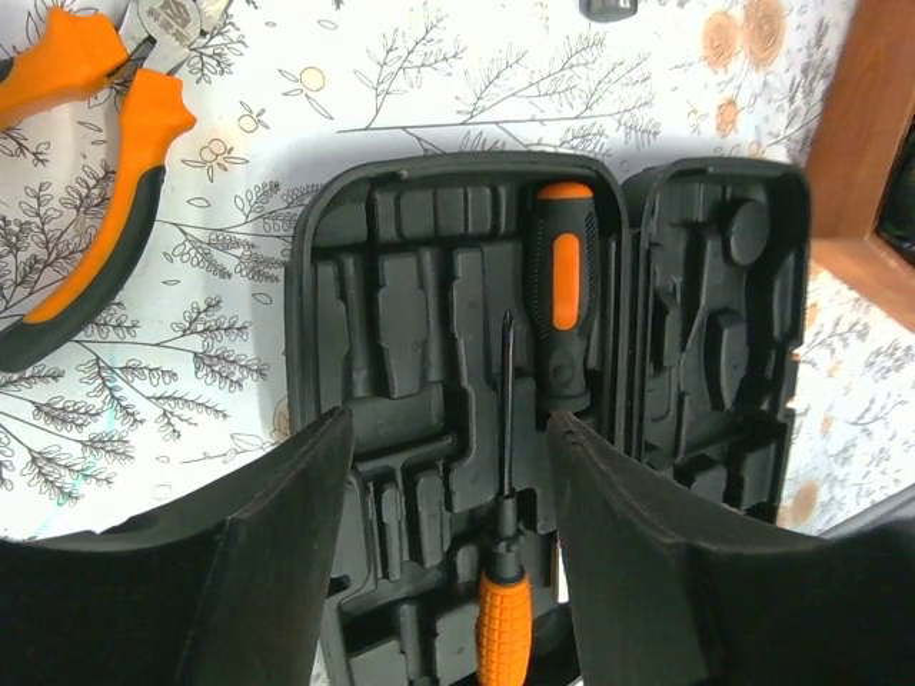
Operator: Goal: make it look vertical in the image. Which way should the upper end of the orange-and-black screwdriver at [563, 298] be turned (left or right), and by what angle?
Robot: turn it 3° left
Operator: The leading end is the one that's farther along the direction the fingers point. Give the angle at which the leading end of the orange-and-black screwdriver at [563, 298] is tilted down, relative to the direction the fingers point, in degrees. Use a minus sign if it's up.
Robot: -59
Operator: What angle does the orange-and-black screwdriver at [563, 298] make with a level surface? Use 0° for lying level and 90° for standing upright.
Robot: 5°
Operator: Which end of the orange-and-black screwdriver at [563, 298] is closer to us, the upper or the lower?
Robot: upper
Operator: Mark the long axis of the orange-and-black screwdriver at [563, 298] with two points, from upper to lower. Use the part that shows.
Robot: [568, 182] and [557, 411]
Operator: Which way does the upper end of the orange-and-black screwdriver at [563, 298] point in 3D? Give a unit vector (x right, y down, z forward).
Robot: [-0.01, -0.95, -0.32]
